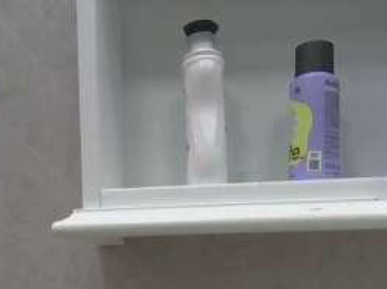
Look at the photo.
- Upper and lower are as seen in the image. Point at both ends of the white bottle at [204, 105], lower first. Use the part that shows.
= [206, 183] and [201, 20]
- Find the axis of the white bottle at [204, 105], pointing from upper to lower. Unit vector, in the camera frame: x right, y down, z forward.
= (0.04, 0.96, -0.28)
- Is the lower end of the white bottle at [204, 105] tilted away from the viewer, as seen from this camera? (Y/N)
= N
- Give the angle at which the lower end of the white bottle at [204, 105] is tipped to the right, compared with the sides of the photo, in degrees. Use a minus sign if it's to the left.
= 2
